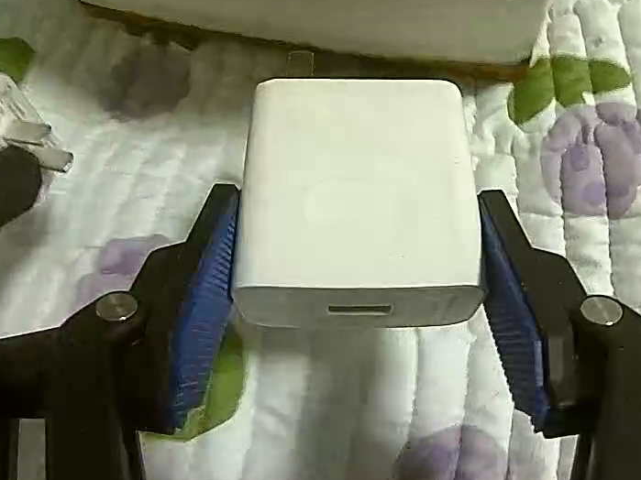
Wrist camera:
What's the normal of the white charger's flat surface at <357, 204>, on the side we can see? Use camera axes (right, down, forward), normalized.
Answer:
[-0.08, -0.35, -0.93]
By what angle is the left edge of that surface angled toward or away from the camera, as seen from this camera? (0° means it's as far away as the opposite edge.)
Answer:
1 degree away
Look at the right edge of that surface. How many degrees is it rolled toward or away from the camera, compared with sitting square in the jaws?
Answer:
1 degree toward
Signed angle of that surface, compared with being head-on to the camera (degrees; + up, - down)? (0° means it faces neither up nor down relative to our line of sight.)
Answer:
24
